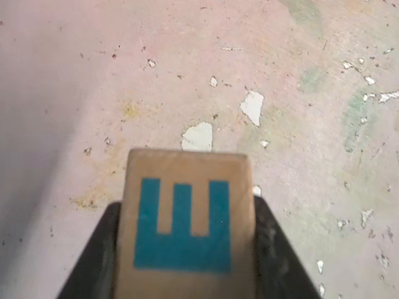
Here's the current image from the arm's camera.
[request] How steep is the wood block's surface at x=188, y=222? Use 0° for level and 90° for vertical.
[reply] 20 degrees.
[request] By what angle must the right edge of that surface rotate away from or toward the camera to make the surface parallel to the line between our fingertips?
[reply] Turn it toward the camera by 2 degrees.
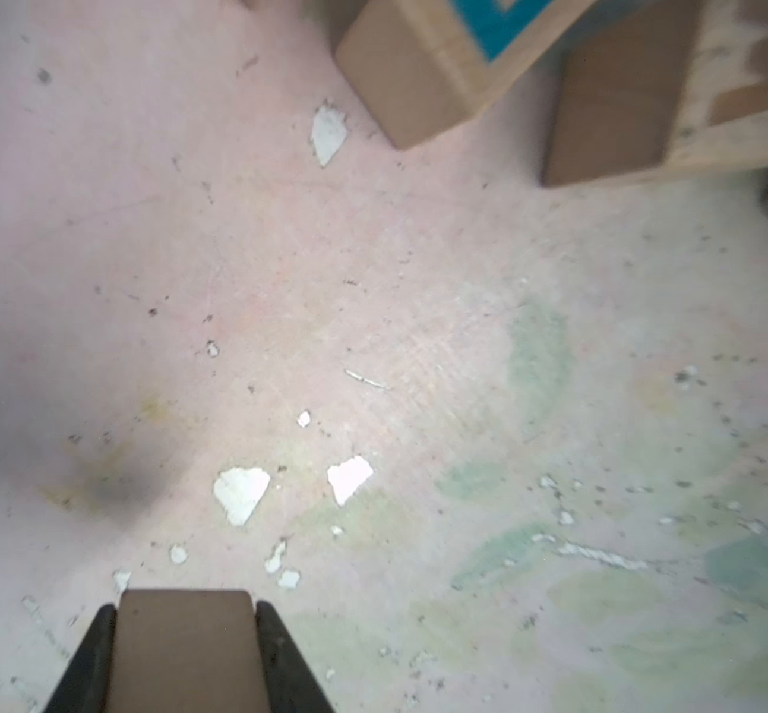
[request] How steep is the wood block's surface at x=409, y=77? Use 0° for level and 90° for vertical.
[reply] 85 degrees.
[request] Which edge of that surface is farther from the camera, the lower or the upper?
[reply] Lower.
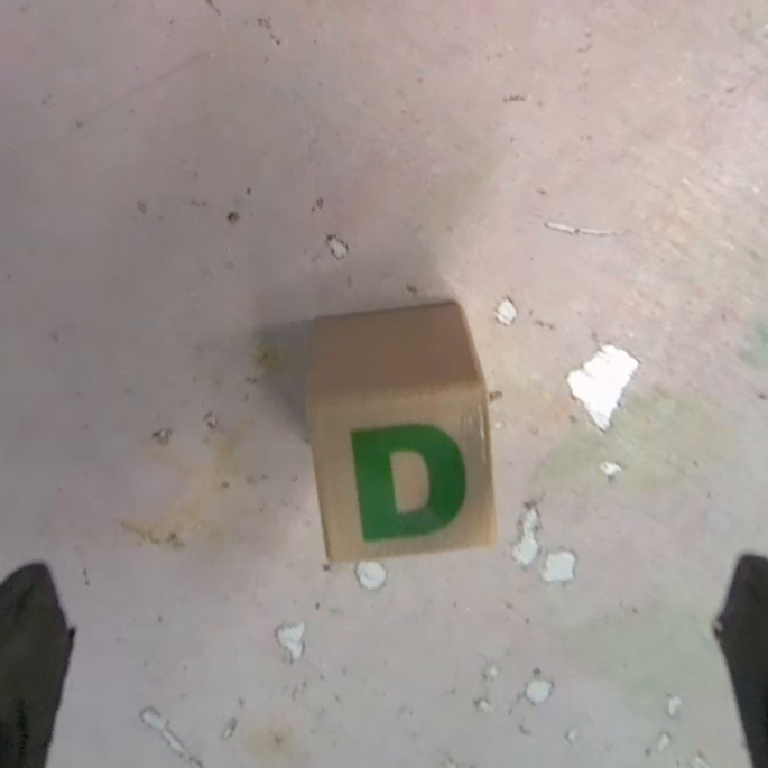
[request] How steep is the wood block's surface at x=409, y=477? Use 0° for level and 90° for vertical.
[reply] 2 degrees.
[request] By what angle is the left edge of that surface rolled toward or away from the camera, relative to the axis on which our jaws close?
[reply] 0 degrees.
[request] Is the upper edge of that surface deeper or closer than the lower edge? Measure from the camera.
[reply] Closer.
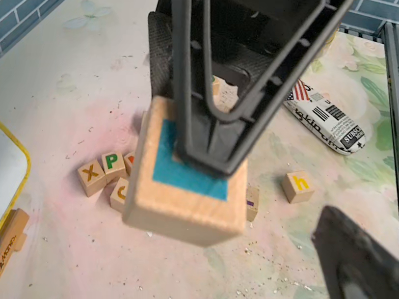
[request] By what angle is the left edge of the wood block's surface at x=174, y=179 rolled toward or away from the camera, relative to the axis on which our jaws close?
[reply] Toward by 8 degrees.
